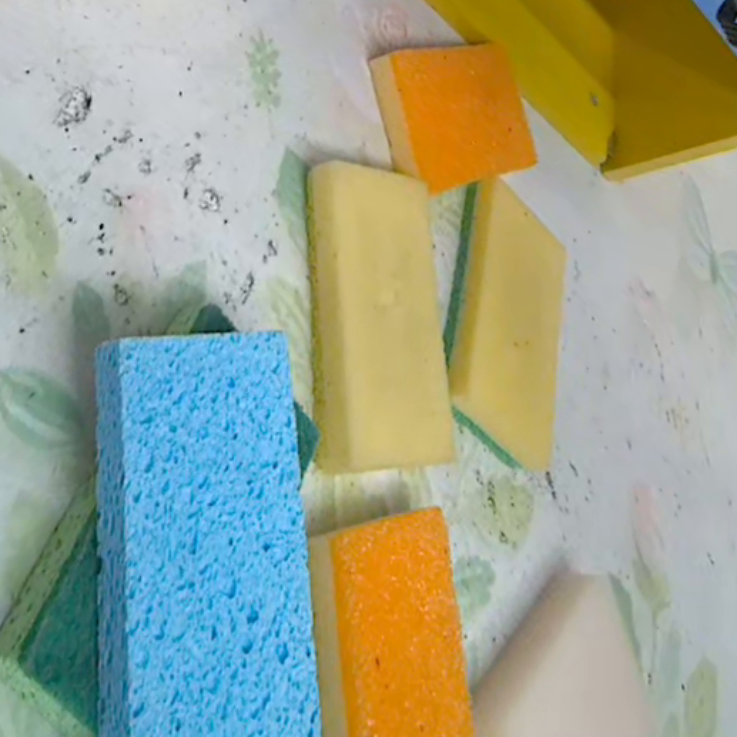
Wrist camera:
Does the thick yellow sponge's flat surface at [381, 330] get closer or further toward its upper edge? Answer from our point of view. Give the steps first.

Normal (right, down, forward): x=0.74, y=-0.11, z=-0.66
Result: Further

